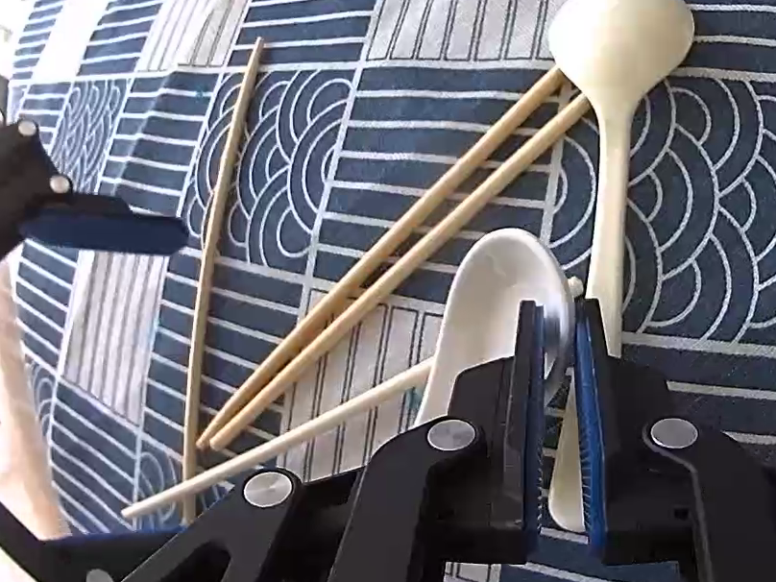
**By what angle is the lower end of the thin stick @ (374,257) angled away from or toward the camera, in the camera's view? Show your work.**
Ends: lower (197,446); upper (561,72)
Axis, upper to lower (right, down, forward): x=-0.68, y=0.68, z=0.27
Result: 17 deg away from the camera.

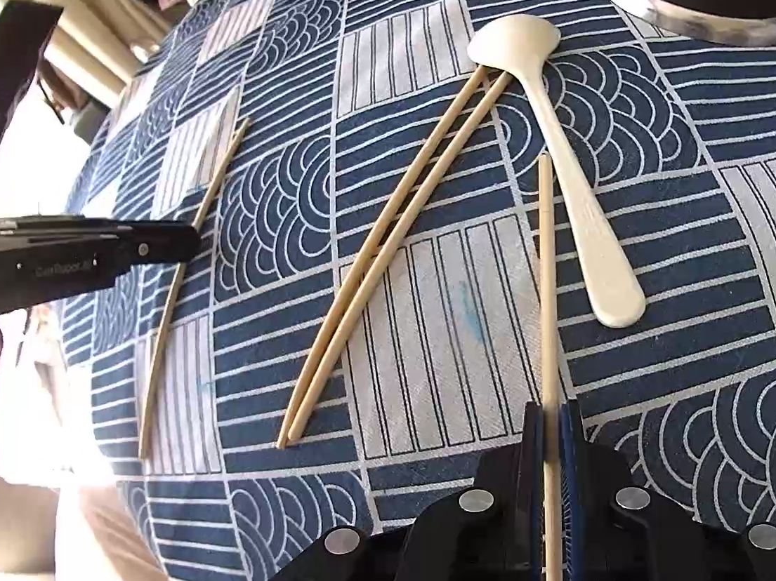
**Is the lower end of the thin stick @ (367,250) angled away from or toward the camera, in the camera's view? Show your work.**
Ends: lower (278,447); upper (485,67)
Axis, upper to lower (right, down, forward): x=-0.46, y=0.88, z=-0.08
Result: Toward the camera.

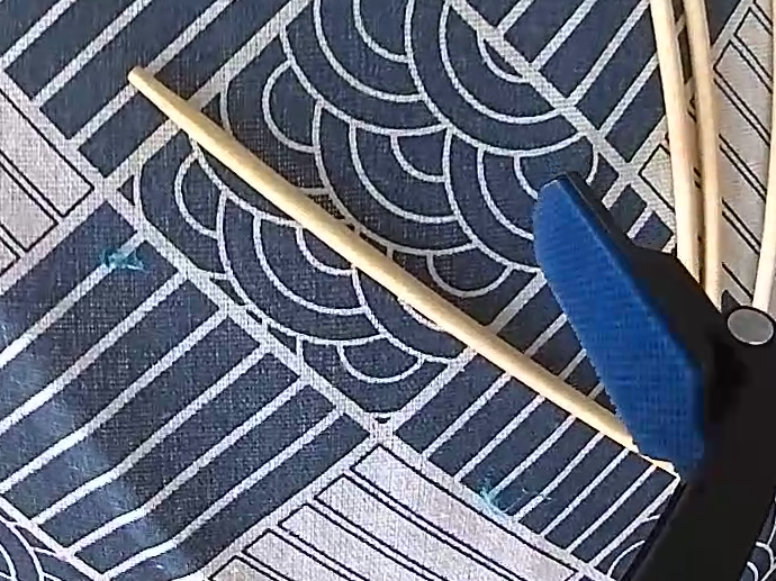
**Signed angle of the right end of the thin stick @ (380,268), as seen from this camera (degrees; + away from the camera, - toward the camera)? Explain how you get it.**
Ends: right (637,443); left (131,70)
Axis, left to right (right, down, forward): x=0.76, y=0.57, z=0.32
Result: 21

